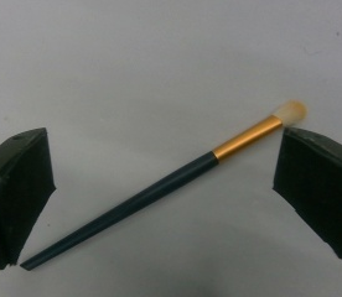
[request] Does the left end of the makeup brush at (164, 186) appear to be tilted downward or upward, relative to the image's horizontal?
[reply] Down.
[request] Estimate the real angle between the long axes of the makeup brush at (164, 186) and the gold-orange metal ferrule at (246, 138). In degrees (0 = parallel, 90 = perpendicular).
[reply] 1°.
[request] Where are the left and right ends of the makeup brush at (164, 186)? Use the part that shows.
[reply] (22, 268) and (303, 104)
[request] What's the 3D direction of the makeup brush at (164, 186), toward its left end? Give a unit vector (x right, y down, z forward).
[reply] x=-0.86, y=0.51, z=-0.04
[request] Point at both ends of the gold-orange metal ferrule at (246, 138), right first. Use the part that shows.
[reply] (279, 118) and (215, 156)
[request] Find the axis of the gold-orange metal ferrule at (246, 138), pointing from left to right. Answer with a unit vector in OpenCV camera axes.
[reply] x=0.86, y=-0.50, z=0.05
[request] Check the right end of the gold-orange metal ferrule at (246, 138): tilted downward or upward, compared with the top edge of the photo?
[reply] Up.
